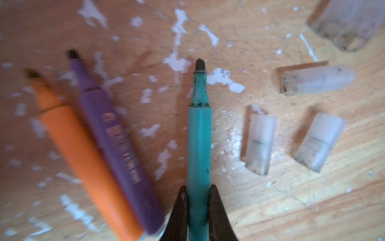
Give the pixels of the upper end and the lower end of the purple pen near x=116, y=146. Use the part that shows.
x=71, y=49 and x=157, y=234
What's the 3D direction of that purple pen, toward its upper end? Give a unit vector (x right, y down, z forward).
[-0.38, -0.91, -0.14]
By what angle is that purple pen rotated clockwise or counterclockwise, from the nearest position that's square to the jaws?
23 deg CCW.
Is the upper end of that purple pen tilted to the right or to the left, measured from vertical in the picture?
Left.
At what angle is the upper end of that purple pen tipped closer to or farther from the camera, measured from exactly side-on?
6 deg closer.
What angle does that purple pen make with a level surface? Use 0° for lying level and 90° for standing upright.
1 deg.
